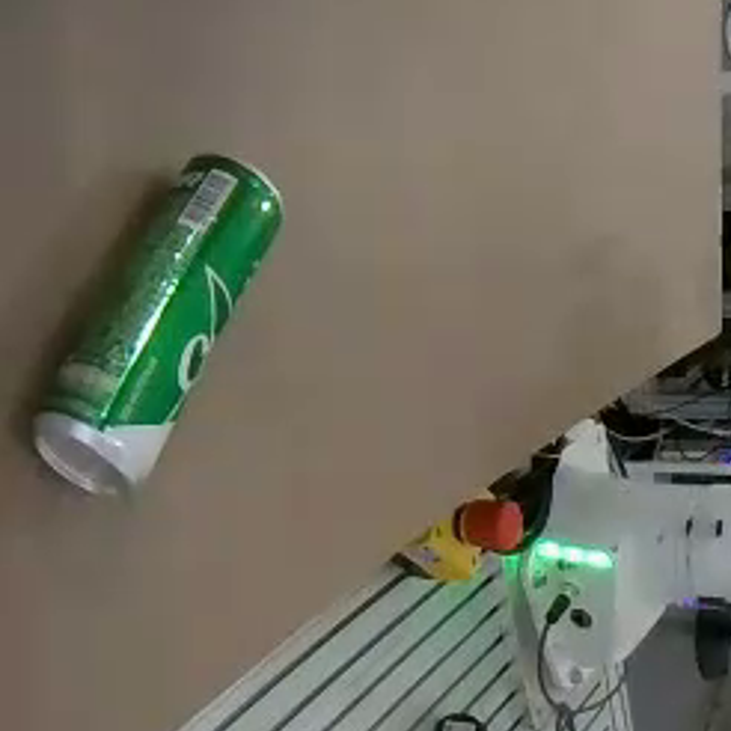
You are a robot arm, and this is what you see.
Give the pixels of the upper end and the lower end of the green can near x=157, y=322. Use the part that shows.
x=250, y=166 and x=77, y=486
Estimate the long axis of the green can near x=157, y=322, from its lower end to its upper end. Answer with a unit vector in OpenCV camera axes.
x=0.37, y=-0.80, z=0.47
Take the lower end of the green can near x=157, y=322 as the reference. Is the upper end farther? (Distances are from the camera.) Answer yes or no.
Yes.
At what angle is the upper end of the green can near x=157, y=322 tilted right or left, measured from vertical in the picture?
28 degrees right.
